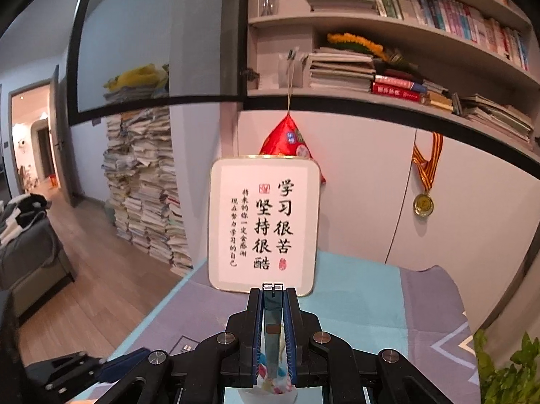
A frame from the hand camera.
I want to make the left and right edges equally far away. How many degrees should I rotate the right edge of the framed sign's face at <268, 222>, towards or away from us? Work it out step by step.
Normal (right, down, forward): x=-0.09, y=-0.05, z=-1.00
Result: Turn it 5° away from us
